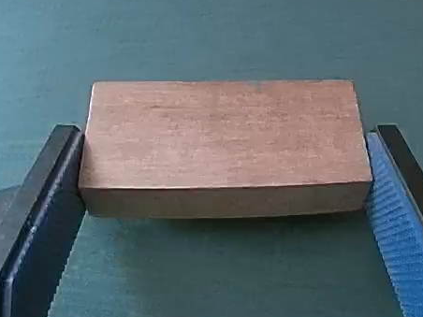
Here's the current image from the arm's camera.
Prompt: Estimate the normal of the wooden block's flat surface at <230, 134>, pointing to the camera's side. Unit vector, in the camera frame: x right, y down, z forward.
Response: x=-0.02, y=-0.44, z=-0.90

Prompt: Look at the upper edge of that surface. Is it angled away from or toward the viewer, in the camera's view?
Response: Away

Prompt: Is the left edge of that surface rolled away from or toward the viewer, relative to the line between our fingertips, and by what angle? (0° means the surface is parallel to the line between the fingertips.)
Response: 0°

